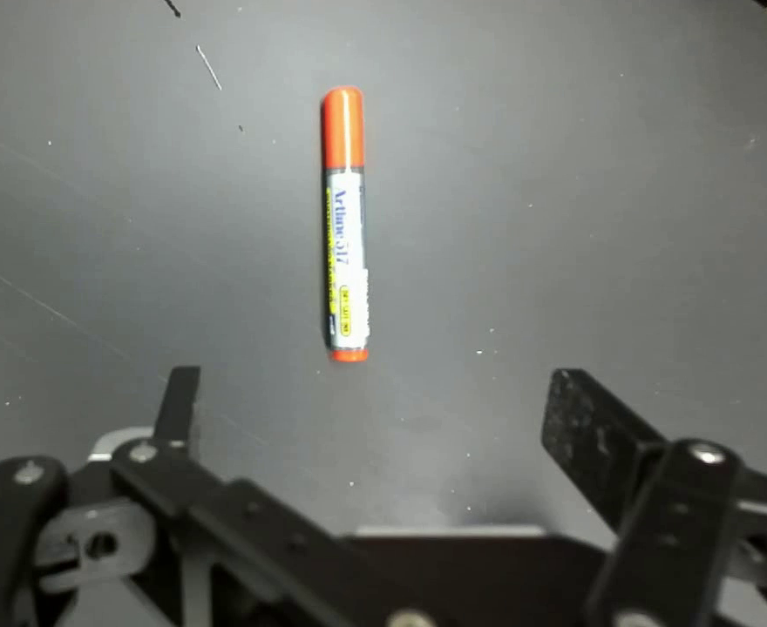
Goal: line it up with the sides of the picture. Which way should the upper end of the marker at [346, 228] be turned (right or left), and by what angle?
turn it right by 2°

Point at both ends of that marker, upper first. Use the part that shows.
[340, 87] and [350, 361]

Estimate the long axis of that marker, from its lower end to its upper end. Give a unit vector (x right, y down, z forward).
(-0.03, -0.99, -0.15)

